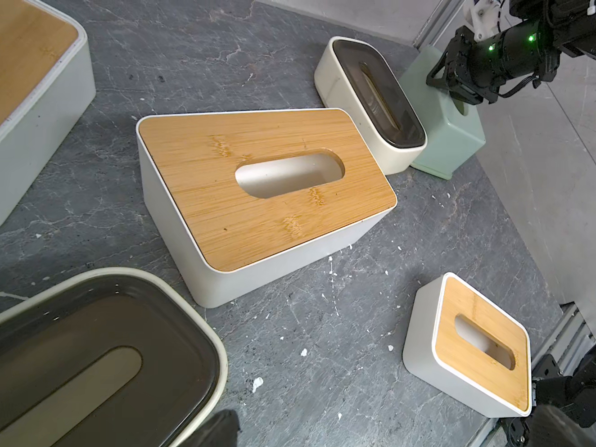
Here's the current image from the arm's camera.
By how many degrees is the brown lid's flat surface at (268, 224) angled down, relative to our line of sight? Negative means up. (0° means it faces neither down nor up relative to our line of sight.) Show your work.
Normal (right, down, forward): x=0.34, y=-0.47, z=-0.81
Result: -29
